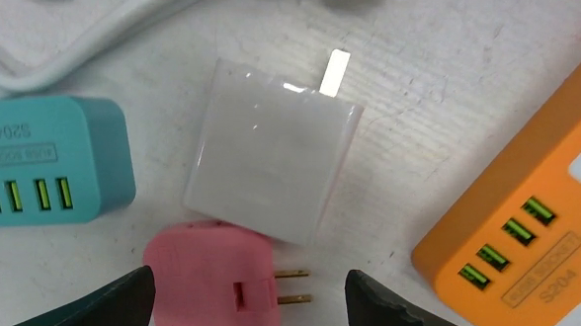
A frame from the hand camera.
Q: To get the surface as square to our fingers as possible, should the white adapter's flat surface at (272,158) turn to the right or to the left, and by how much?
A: turn it 6 degrees right
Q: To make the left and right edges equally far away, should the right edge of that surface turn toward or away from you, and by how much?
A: turn it 4 degrees away from me
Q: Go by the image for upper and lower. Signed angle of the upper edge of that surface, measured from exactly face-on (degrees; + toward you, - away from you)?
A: 5
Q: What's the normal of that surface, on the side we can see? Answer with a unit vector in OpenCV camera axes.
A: [-0.02, 0.09, -1.00]
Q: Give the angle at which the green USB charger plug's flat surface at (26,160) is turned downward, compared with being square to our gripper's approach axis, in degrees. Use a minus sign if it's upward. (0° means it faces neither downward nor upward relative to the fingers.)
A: -34
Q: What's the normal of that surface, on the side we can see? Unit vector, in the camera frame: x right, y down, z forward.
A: [-0.04, 0.11, -0.99]
